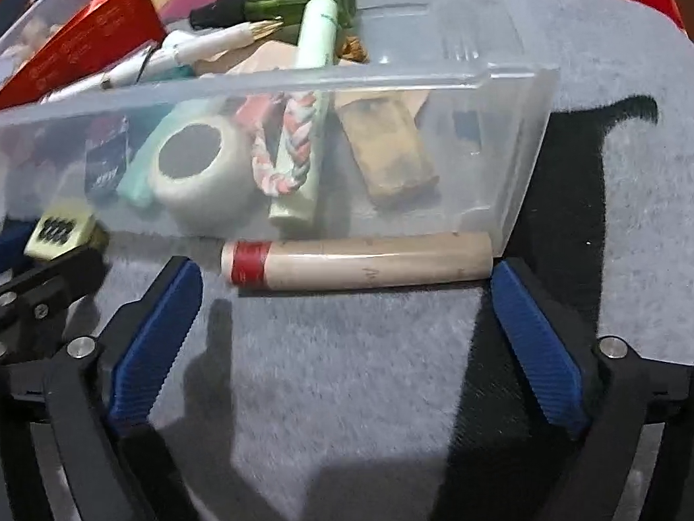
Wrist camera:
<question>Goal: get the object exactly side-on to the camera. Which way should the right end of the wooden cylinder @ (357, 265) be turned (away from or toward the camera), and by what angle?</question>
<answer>Turn it 7° away from the camera</answer>
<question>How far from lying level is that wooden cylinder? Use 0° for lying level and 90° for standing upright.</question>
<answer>1°</answer>
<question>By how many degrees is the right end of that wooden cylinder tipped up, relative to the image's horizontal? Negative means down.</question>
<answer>3</answer>
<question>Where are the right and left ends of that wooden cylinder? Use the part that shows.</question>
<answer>(493, 254) and (220, 267)</answer>
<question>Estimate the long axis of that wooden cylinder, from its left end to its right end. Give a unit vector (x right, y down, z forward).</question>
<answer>x=0.99, y=-0.04, z=-0.14</answer>
